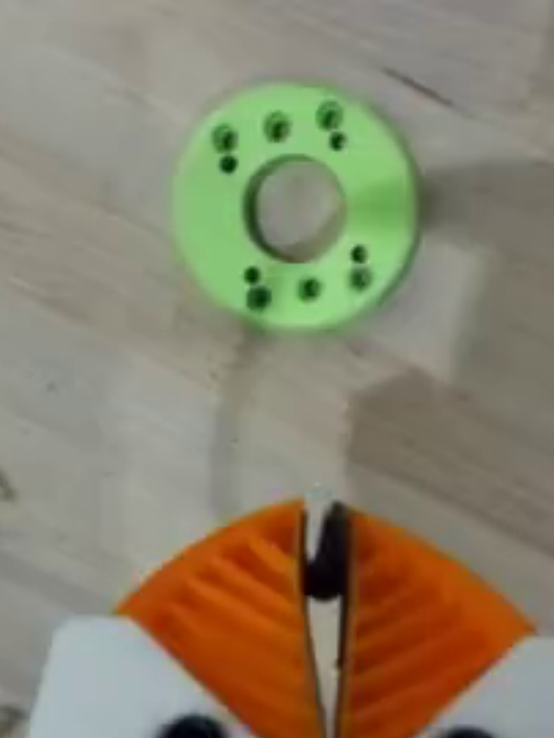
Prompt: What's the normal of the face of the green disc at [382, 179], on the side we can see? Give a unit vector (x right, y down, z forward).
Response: (-0.11, 0.11, -0.99)

